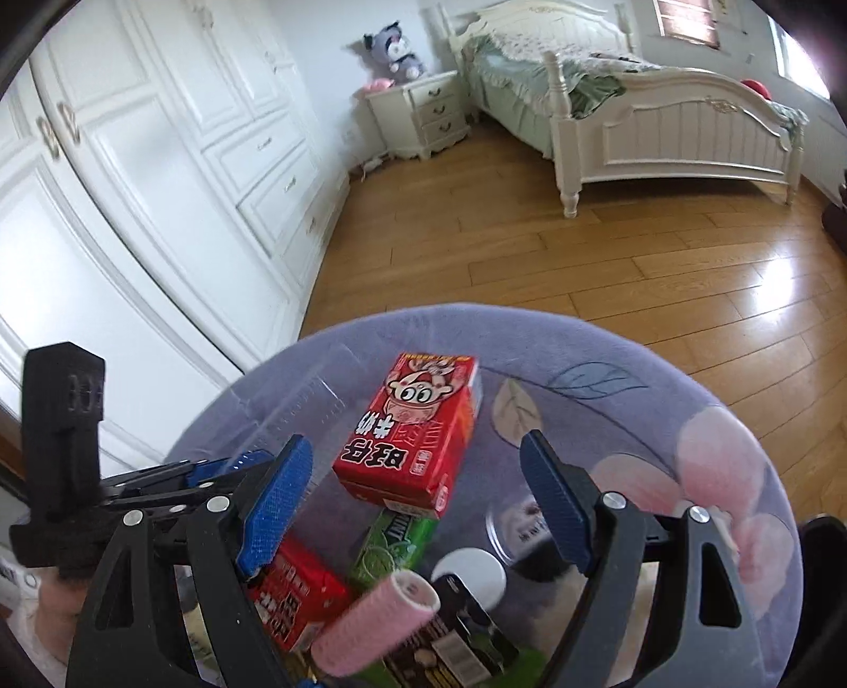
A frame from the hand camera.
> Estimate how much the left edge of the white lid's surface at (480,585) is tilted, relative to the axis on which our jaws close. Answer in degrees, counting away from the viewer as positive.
16
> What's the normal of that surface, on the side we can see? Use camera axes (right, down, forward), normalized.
[-0.25, -0.61, -0.75]
